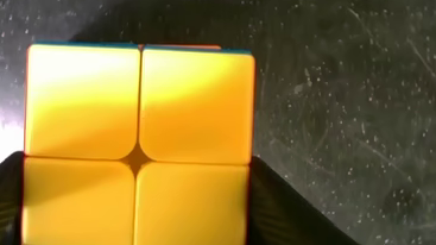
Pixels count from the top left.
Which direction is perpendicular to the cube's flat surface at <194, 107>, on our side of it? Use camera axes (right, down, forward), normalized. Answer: [0.23, 0.14, -0.96]
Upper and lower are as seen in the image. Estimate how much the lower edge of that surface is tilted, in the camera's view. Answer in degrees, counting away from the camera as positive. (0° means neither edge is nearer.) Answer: 6
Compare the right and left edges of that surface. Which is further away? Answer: right
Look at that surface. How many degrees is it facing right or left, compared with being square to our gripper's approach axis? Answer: right by 2°
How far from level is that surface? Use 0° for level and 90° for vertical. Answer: 2°
